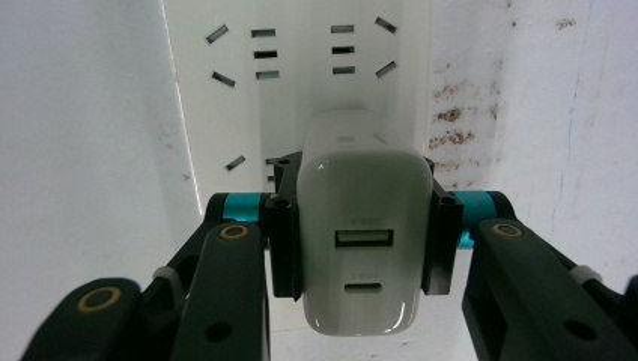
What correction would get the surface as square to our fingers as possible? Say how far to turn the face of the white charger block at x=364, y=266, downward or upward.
turn it up by 2 deg
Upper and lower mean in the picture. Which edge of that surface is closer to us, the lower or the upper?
upper
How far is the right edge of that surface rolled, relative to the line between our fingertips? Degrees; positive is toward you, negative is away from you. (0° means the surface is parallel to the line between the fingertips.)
-3
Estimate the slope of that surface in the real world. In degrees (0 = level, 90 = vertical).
2 deg
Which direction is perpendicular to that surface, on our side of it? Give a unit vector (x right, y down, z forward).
(0.05, 0.34, -0.94)
